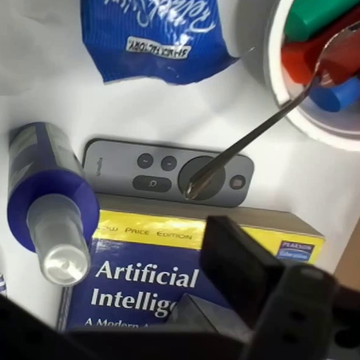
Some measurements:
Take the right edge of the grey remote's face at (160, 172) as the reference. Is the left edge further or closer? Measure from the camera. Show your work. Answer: Normal (right, down, forward): x=0.33, y=0.28, z=-0.90
Result: closer
